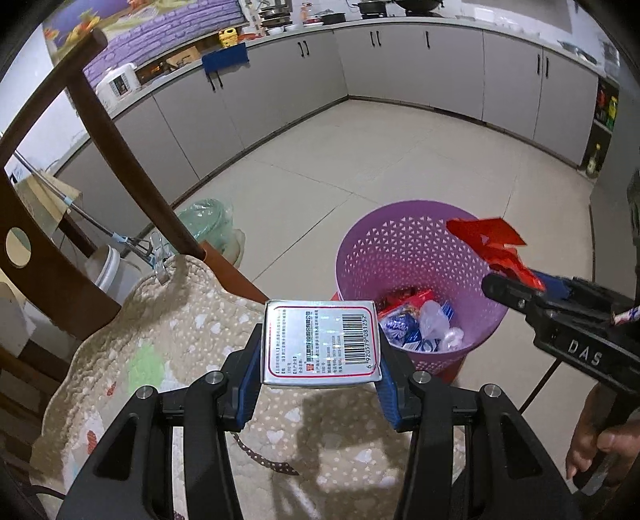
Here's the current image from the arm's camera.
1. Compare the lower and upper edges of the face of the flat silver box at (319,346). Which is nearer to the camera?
Lower.
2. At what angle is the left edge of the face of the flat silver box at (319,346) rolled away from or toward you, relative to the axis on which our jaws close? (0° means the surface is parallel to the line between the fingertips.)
5 deg toward.
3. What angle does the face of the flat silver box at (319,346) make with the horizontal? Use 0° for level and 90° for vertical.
20 deg.
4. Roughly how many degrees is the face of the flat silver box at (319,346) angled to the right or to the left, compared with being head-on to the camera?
6 deg right.
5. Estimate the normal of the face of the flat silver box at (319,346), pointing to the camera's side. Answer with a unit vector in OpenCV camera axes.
(0.10, -0.48, -0.87)
